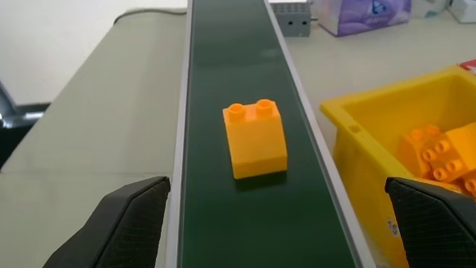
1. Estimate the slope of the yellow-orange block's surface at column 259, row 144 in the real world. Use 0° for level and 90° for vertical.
58 deg.
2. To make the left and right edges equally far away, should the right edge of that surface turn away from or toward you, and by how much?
Turn it 5 deg toward me.
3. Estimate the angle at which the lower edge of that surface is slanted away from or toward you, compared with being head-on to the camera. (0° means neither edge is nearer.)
9 deg away.
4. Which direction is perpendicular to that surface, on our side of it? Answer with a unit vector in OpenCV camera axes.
[0.02, 0.12, -0.99]
